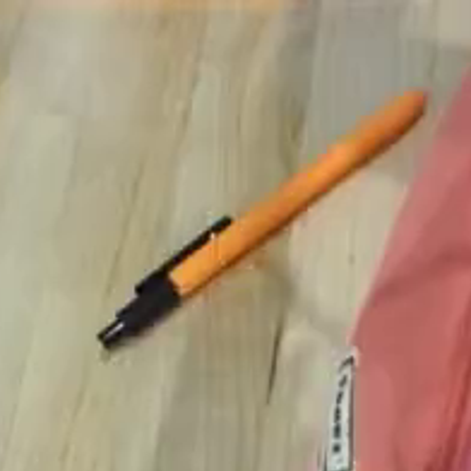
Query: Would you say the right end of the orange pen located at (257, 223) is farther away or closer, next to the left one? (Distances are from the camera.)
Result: Farther away.
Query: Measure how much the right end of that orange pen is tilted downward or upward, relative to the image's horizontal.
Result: Upward by 36 degrees.
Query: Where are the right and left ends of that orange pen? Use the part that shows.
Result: (428, 98) and (99, 339)
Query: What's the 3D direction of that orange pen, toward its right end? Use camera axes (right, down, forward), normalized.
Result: x=0.80, y=-0.57, z=0.18
